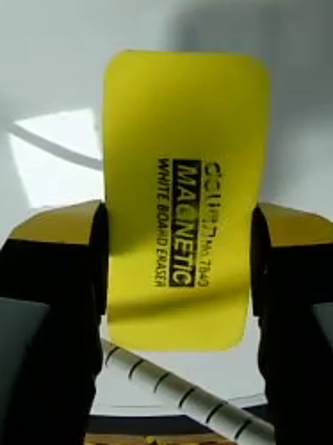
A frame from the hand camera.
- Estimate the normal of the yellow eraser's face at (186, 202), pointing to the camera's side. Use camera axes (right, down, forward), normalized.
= (-0.02, 0.42, -0.91)
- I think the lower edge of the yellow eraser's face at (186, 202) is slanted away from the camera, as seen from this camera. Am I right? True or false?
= True
